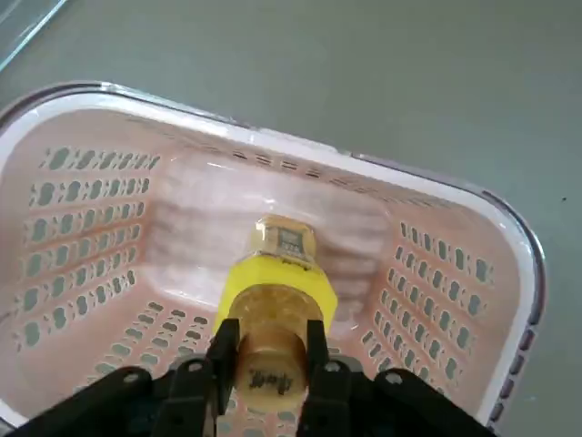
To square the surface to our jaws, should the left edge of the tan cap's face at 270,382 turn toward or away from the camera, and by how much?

turn it away from the camera by 2°

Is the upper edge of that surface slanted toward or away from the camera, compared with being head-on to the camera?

toward the camera

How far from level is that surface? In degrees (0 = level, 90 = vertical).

2°

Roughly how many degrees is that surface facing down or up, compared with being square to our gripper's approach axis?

down by 2°

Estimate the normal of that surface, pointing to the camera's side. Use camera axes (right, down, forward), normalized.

(0.01, 0.15, -0.99)

